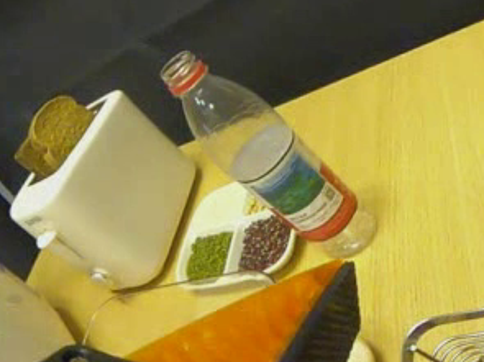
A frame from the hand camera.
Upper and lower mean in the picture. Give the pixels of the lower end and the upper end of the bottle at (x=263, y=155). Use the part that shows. (x=362, y=248) and (x=173, y=56)
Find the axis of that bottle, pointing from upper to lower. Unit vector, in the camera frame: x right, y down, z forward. x=0.63, y=0.67, z=0.38
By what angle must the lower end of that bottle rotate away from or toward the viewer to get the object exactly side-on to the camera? Turn it toward the viewer by 24°.
